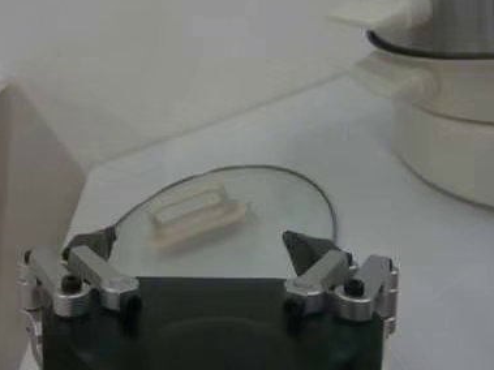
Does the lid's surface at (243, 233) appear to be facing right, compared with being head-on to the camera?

No

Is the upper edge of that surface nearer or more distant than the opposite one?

More distant

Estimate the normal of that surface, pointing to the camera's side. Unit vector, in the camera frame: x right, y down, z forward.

[-0.27, -0.79, -0.55]

